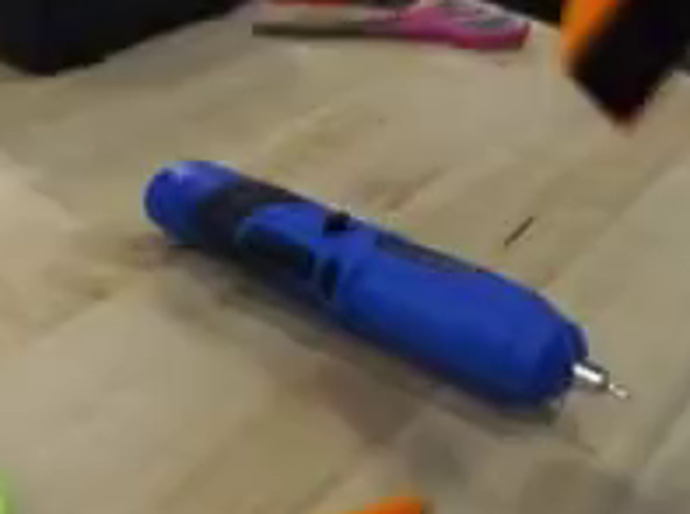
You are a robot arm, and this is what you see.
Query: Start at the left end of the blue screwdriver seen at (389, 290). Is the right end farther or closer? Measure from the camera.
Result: closer
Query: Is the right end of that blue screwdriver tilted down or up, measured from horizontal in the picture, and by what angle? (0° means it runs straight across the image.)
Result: 24° down
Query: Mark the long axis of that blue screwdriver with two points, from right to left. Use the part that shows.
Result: (624, 397) and (150, 182)
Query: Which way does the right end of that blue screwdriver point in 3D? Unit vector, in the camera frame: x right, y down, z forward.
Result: (0.84, 0.37, -0.40)
